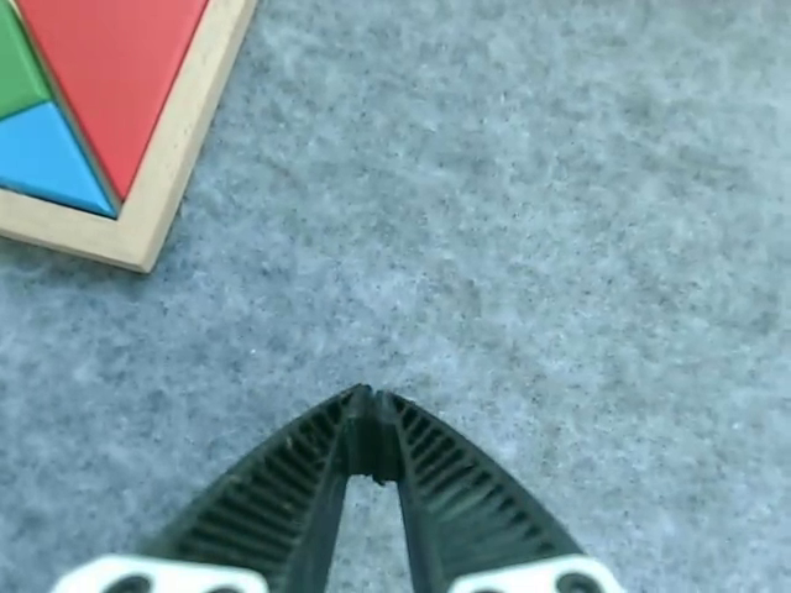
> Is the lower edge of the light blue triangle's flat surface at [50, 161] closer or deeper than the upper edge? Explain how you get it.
Normal (right, down, forward): x=0.12, y=-0.22, z=-0.97
Result: Closer.
